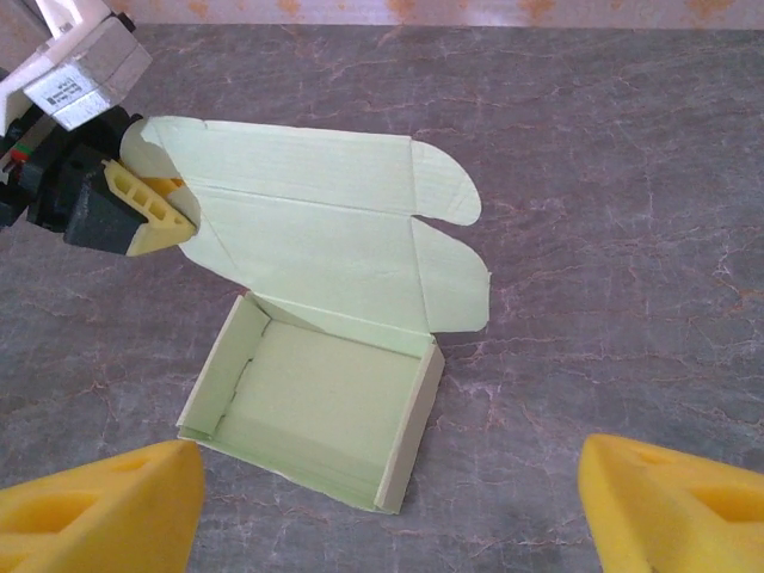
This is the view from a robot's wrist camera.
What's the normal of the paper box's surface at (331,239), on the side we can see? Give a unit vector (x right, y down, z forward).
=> x=-0.36, y=0.76, z=-0.54
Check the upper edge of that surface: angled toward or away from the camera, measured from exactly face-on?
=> toward
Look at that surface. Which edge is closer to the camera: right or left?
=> right
